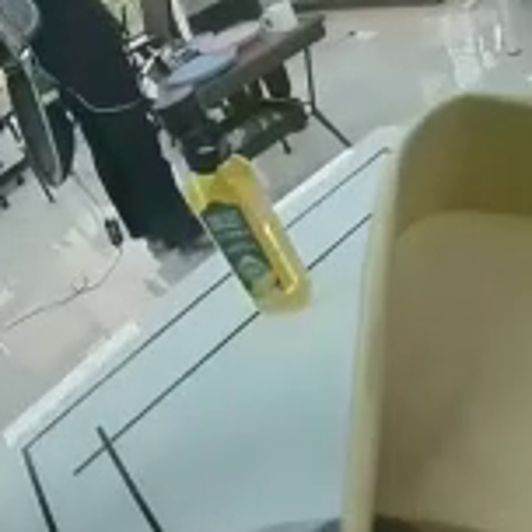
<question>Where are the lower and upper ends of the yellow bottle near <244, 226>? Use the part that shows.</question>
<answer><295, 310> and <194, 139></answer>
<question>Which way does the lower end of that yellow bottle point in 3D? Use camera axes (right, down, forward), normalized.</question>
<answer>(0.44, 0.73, 0.53)</answer>
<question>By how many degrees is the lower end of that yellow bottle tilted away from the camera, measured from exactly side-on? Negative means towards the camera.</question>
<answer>28</answer>
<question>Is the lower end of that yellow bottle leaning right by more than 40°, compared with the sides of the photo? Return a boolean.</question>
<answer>false</answer>
